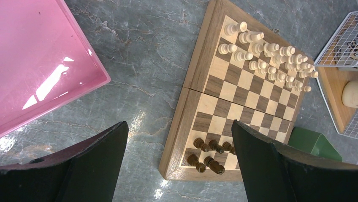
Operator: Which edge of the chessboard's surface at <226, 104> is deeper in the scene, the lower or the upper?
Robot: Lower.
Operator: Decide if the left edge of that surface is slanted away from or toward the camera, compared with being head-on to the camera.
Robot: Toward.
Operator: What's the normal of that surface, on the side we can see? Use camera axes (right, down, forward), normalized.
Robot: (0.44, 0.18, -0.88)
